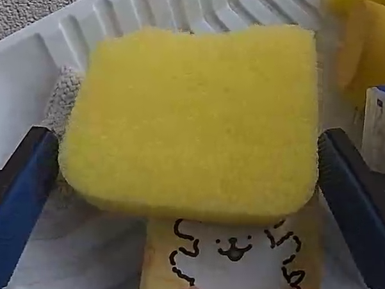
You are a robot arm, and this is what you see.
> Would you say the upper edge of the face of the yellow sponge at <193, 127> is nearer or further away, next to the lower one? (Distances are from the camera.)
further away
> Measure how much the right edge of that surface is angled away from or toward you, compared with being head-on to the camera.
1 deg toward
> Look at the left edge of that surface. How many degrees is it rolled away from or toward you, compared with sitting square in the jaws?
3 deg away
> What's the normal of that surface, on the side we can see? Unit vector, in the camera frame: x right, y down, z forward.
(-0.01, -0.34, -0.94)
